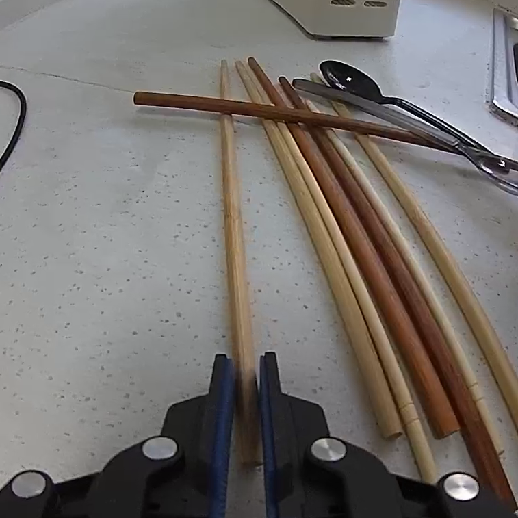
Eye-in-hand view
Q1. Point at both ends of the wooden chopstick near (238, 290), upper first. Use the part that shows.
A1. (226, 114) and (252, 465)

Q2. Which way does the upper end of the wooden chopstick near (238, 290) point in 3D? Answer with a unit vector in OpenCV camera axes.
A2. [-0.09, -0.77, 0.63]

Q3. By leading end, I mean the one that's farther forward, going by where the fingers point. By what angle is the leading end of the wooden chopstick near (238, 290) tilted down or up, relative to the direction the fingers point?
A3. 37° up

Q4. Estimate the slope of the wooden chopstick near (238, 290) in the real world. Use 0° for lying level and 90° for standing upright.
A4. 1°

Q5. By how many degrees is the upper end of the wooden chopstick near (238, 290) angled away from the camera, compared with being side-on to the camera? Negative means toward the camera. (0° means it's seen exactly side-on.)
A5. 43

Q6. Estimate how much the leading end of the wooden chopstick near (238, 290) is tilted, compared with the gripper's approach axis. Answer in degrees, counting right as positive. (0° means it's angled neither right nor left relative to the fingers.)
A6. -5

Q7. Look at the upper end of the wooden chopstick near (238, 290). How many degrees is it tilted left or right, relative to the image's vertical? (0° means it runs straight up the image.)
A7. 4° left

